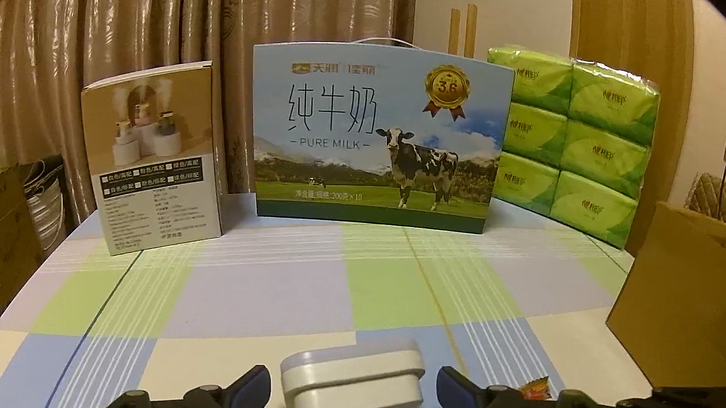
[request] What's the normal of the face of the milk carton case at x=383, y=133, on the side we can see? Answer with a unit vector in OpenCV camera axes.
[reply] [-0.02, 0.35, -0.94]
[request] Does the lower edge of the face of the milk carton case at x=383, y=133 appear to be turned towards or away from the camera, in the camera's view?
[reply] Away.
